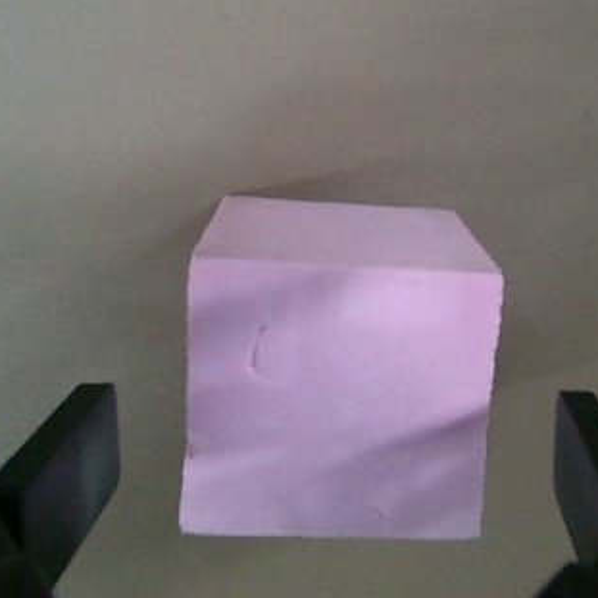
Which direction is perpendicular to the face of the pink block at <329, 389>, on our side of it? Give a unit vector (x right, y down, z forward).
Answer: [0.03, 0.38, -0.92]
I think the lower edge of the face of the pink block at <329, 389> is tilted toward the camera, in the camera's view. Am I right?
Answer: no
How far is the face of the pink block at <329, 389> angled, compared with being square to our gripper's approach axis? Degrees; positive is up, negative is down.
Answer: -6
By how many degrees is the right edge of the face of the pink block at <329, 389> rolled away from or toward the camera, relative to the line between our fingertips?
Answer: 8 degrees away from the camera
